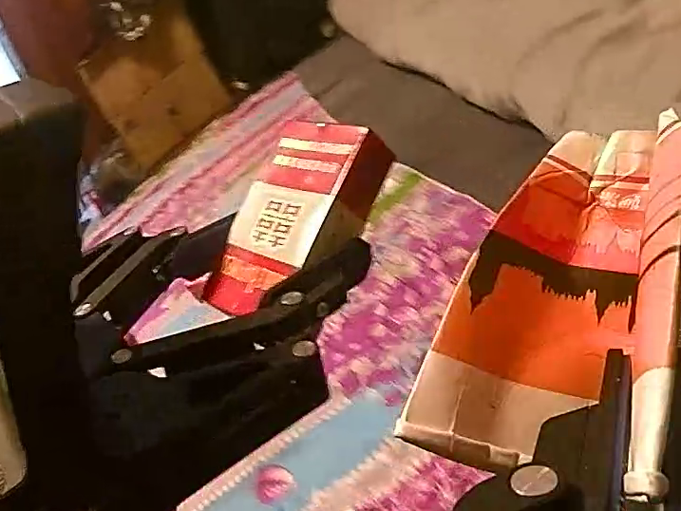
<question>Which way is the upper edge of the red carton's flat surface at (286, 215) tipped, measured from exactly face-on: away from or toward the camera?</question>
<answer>away</answer>
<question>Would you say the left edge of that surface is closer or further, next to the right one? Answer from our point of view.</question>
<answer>further</answer>
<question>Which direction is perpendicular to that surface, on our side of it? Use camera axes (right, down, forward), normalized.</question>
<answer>x=-0.59, y=-0.40, z=-0.70</answer>
